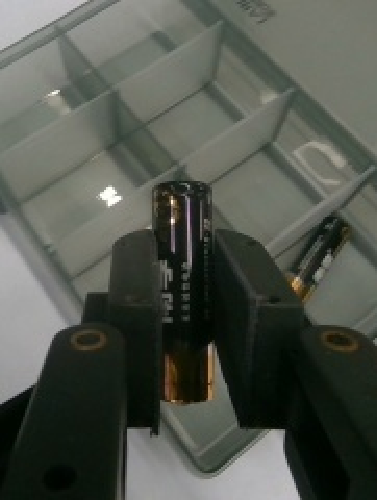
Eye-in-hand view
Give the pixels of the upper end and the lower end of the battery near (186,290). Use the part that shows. (181,181) and (191,403)
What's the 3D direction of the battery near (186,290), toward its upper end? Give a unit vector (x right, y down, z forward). (-0.05, -0.99, 0.10)
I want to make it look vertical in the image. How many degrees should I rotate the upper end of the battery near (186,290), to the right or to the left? Turn it 3° right
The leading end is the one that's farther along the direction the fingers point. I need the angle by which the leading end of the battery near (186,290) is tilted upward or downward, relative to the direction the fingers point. 66° up
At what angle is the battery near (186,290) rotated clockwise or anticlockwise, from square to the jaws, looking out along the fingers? 3° anticlockwise
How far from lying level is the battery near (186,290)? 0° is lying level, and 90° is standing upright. 13°
